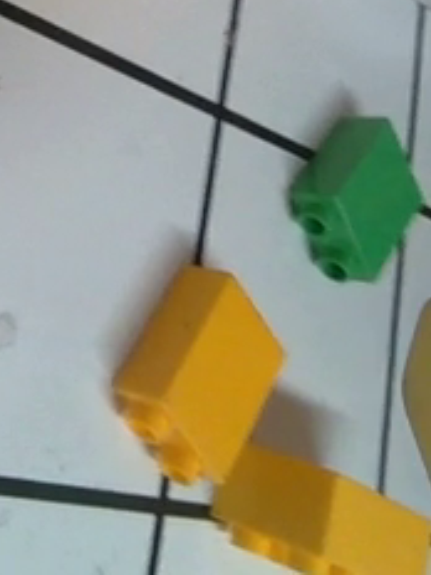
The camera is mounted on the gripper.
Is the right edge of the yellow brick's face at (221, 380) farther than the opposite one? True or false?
True

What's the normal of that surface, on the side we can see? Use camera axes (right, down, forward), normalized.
(0.79, 0.08, -0.60)

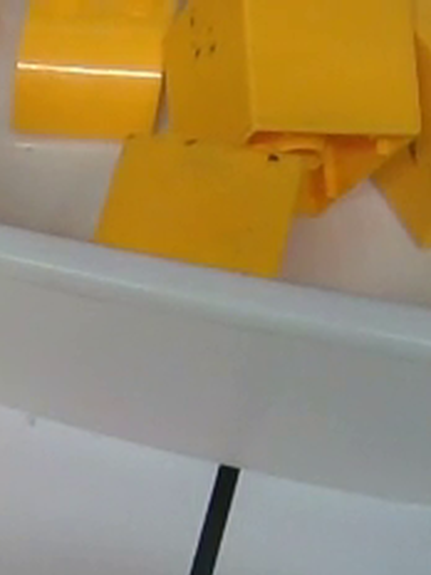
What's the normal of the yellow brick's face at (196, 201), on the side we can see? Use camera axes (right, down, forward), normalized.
(0.14, -0.60, -0.79)

